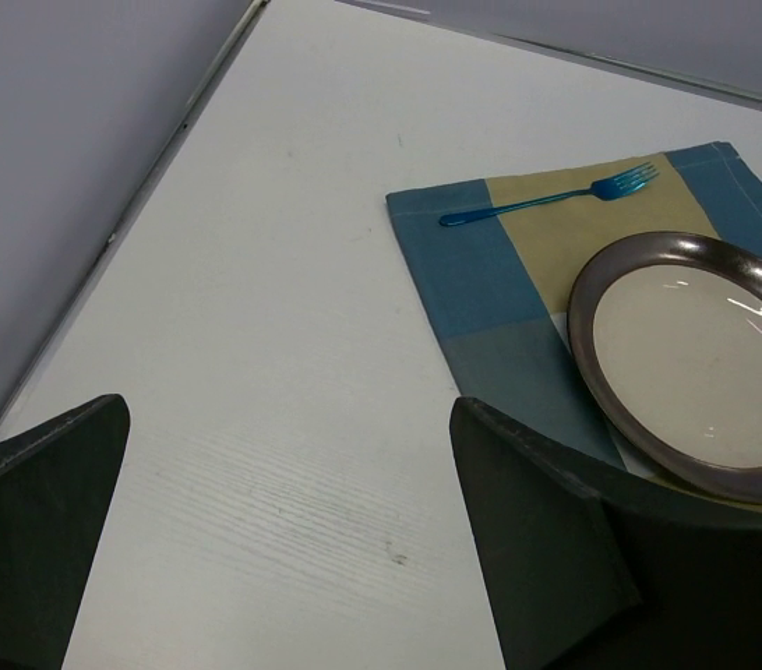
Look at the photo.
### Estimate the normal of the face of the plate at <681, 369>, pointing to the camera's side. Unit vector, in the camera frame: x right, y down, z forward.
[0.15, -0.46, -0.87]

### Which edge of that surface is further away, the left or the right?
right

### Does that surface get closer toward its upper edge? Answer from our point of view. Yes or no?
no

